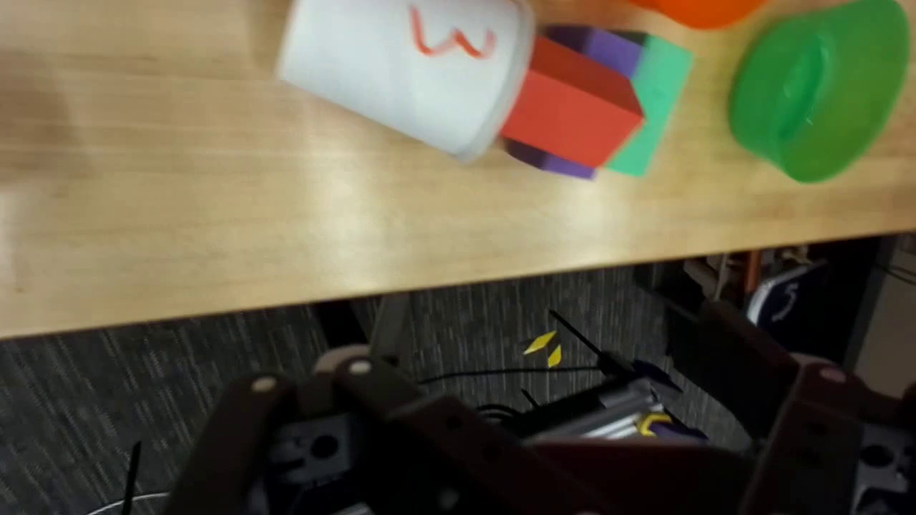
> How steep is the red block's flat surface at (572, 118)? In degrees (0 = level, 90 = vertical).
27 degrees
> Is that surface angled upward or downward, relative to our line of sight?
down
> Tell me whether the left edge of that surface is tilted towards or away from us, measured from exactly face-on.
towards
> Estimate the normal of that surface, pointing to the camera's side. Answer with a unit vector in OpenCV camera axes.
(0.20, 0.74, -0.64)
